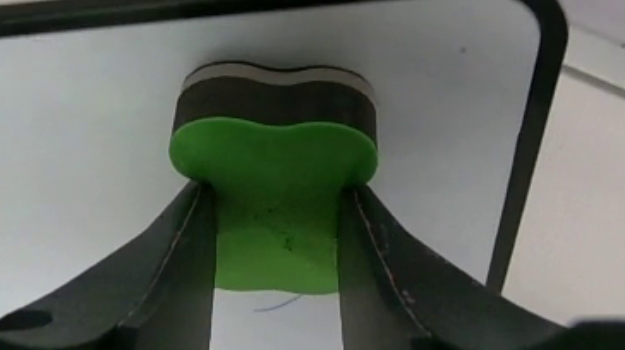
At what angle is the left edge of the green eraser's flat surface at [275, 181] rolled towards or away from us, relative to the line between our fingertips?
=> 1 deg away
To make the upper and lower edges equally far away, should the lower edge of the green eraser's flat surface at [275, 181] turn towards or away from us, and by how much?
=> Turn it 46 deg towards us
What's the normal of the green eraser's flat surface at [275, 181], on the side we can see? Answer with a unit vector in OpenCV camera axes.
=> (0.01, 0.72, -0.70)
